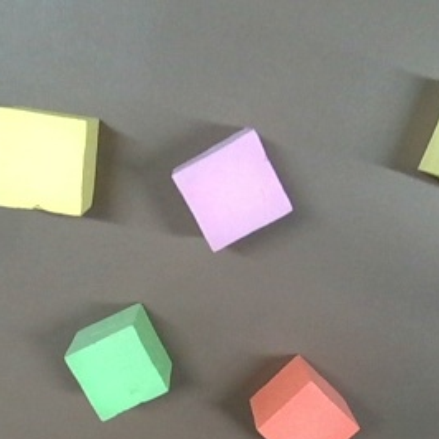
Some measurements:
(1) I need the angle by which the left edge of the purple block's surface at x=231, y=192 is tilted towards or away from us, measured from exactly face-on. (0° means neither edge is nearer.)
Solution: 3 degrees towards us
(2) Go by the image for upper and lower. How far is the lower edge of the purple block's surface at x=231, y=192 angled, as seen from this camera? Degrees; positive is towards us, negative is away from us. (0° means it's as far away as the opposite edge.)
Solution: -6
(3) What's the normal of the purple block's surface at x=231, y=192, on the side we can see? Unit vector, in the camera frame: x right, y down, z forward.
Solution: (0.04, 0.15, -0.99)
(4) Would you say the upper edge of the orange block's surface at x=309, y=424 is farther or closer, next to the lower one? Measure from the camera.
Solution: closer
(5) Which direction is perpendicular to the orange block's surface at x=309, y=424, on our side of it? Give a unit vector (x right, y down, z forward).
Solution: (0.03, 0.13, -0.99)
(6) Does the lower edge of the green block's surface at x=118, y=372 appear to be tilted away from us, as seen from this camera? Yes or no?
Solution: yes
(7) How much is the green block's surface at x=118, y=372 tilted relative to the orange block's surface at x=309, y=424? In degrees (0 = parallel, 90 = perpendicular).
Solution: 2 degrees
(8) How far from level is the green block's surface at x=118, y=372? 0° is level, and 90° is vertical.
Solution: 1 degree
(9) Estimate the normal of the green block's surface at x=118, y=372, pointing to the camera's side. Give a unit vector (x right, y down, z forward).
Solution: (0.06, 0.15, -0.99)
